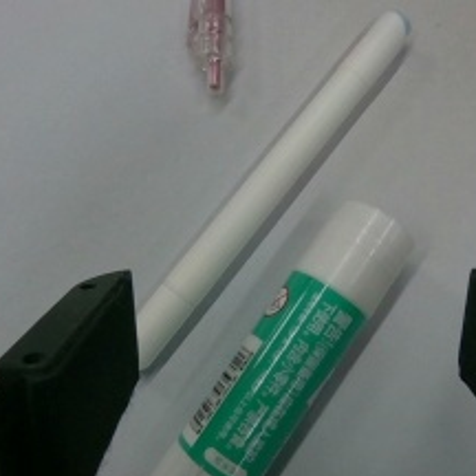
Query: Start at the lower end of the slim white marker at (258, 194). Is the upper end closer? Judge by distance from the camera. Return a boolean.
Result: false
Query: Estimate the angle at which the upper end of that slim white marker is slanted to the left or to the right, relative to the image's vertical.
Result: to the right by 39 degrees
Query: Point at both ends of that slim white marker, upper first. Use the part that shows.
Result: (403, 17) and (126, 357)
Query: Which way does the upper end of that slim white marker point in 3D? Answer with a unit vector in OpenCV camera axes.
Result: [0.62, -0.77, 0.16]
